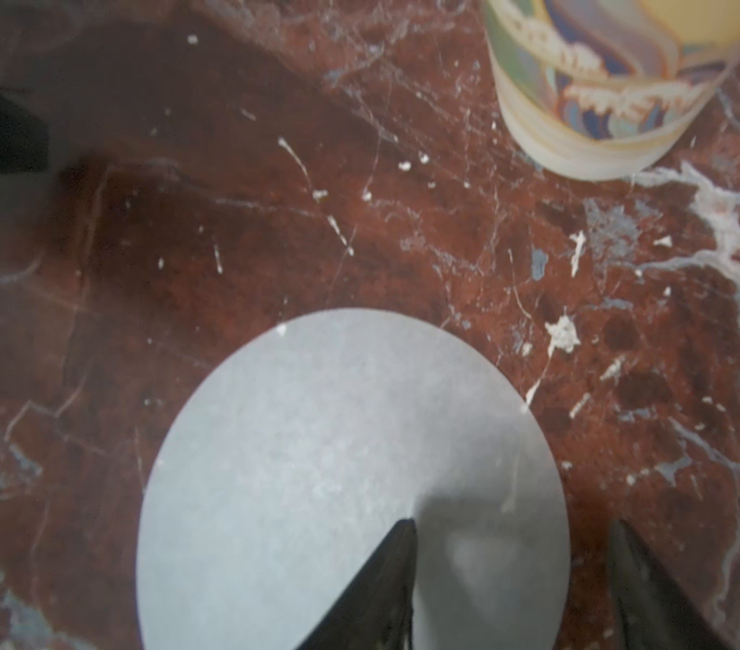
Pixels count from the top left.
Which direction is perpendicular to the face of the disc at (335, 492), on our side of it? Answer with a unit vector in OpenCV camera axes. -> (-0.39, -0.13, -0.91)
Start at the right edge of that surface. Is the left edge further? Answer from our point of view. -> Yes.
